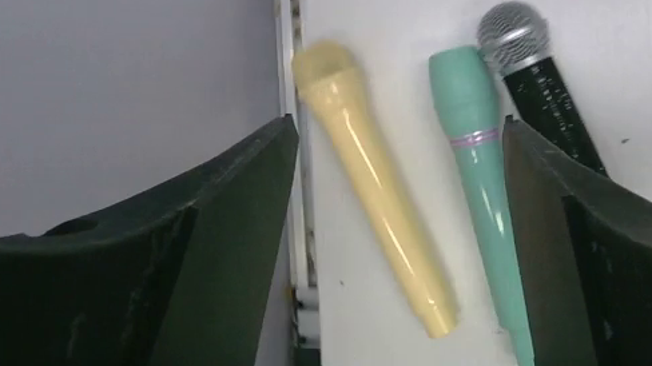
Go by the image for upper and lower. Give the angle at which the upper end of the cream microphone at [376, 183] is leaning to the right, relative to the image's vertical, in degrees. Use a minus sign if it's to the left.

-25

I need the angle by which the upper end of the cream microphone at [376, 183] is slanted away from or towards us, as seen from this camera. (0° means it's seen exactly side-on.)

Towards by 7 degrees.

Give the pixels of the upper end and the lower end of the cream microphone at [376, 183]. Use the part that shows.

[313, 44] and [446, 334]

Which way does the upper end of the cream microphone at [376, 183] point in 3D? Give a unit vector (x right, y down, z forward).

[-0.42, -0.90, -0.07]

